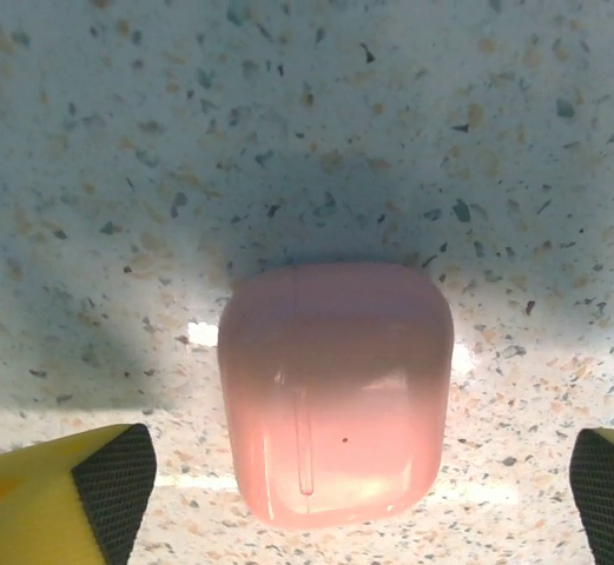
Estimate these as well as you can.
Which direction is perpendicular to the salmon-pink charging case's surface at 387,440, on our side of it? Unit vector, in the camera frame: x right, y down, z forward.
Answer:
x=0.17, y=0.37, z=-0.91
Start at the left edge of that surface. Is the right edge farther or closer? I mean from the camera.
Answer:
Farther.
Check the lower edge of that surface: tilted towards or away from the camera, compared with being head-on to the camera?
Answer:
Away from the camera.
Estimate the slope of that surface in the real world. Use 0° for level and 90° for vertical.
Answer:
9 degrees.
